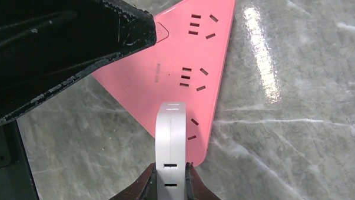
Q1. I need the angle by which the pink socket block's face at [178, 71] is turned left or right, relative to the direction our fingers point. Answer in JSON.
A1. {"direction": "left", "degrees": 7}

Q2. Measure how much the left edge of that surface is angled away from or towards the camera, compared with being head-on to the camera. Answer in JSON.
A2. {"direction": "away", "degrees": 6}

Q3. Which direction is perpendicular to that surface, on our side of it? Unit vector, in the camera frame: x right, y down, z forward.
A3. (-0.12, -0.03, -0.99)

